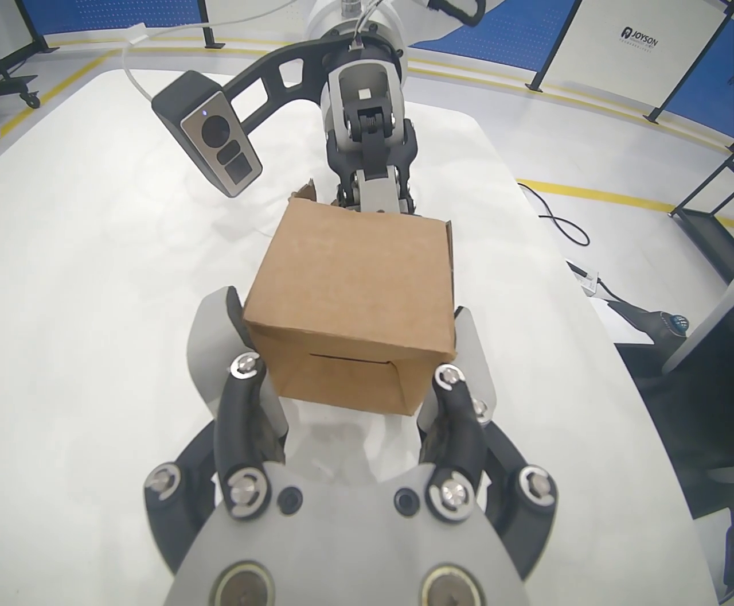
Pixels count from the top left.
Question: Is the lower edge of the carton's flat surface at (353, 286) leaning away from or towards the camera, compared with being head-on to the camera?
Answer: towards

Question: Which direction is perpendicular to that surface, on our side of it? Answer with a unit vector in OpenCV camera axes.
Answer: x=0.15, y=-0.55, z=-0.82

